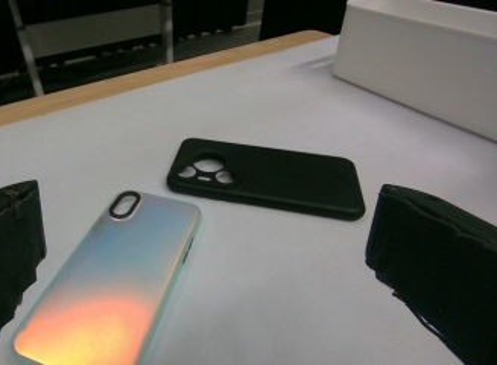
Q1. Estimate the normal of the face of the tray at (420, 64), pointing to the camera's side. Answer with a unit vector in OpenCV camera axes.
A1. (-0.74, 0.40, -0.53)

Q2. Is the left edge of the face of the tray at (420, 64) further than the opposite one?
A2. Yes

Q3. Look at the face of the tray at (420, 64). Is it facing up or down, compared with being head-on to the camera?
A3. Down

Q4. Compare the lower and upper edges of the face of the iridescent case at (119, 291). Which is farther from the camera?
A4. The upper edge

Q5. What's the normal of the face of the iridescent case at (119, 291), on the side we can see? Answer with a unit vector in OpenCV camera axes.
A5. (0.15, -0.74, -0.65)

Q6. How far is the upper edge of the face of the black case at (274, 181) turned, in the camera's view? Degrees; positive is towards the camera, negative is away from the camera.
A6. -50

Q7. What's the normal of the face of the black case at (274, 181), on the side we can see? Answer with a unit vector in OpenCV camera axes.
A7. (0.13, -0.75, -0.65)

